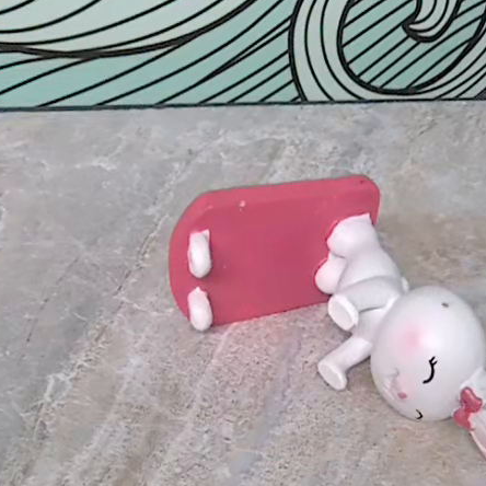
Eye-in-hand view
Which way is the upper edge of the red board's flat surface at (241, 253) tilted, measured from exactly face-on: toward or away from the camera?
Toward the camera.
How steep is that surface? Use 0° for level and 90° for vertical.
89°.
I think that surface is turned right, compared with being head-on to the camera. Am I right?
Yep.
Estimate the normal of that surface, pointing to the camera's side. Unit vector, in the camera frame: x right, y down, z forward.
x=0.35, y=0.56, z=-0.75
